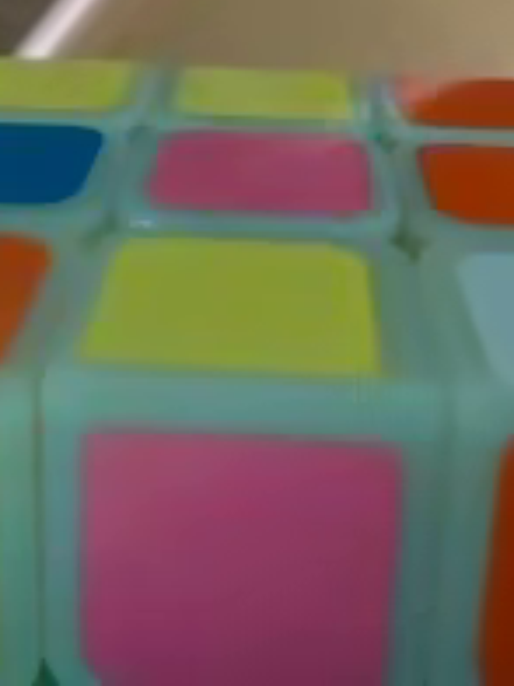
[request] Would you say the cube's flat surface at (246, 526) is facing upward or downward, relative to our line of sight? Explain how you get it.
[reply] Normal (right, down, forward): x=0.02, y=0.49, z=-0.87
Result: Downward.
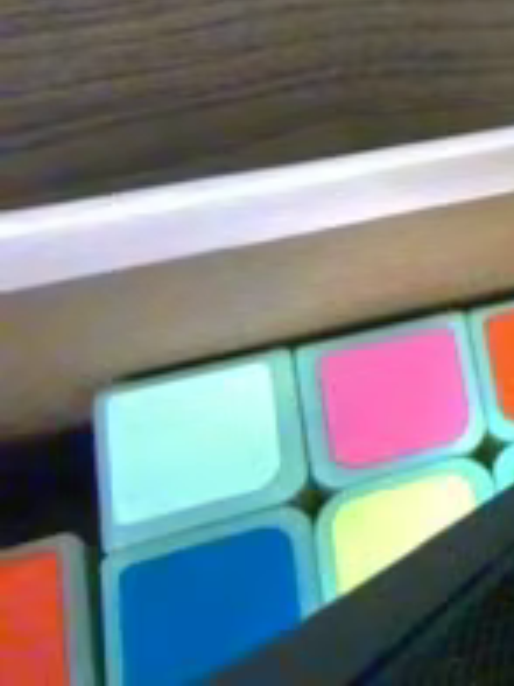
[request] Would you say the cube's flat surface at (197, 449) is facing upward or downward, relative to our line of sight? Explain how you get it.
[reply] Normal (right, down, forward): x=-0.06, y=-0.30, z=-0.95
Result: Upward.
